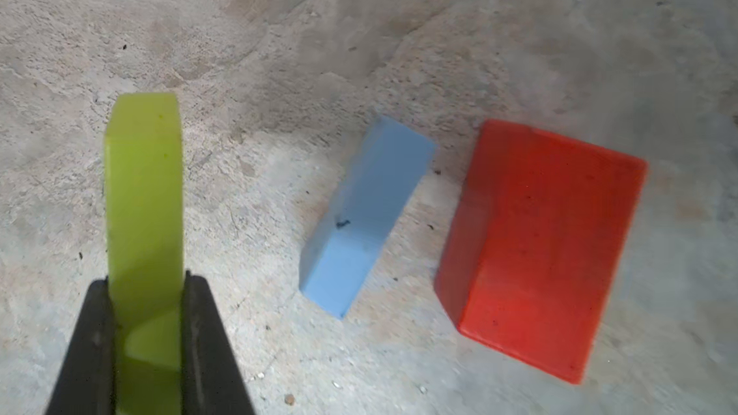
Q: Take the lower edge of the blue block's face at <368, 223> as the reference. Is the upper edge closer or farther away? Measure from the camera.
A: closer
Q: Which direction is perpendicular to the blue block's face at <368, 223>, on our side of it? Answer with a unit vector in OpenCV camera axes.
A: (0.09, 0.23, -0.97)
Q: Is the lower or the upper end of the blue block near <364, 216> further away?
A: lower
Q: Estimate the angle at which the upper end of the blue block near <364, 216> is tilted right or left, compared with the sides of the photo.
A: 31° right
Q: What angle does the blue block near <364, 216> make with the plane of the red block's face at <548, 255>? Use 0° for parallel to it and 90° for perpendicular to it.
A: 3°
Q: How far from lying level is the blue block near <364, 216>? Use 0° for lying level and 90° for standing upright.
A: 3°
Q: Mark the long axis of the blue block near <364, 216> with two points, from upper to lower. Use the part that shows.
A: <415, 131> and <313, 301>
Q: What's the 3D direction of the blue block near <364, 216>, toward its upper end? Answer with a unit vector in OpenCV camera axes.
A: (0.53, -0.82, -0.18)
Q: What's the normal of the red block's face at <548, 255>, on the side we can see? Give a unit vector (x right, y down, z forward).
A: (0.09, 0.22, -0.97)
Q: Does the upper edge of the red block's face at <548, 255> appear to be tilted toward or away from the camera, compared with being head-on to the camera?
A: toward
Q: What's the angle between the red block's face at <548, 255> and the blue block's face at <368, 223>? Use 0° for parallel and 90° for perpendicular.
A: 1°
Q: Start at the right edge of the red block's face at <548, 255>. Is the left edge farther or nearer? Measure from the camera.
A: nearer
